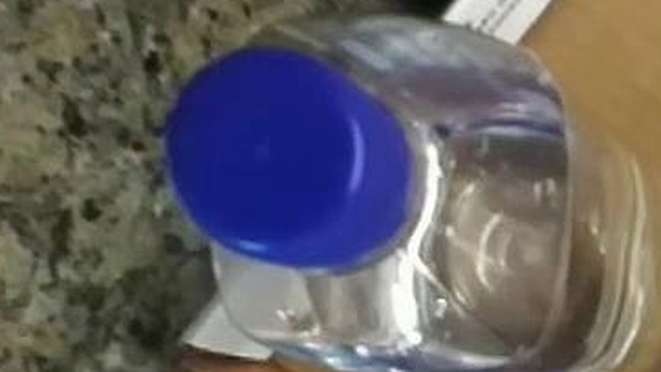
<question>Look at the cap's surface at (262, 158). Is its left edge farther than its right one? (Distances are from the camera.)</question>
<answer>yes</answer>
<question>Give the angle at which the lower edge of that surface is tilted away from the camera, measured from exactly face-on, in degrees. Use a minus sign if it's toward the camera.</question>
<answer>-8</answer>
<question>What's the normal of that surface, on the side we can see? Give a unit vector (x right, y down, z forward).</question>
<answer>(-0.28, -0.12, -0.95)</answer>
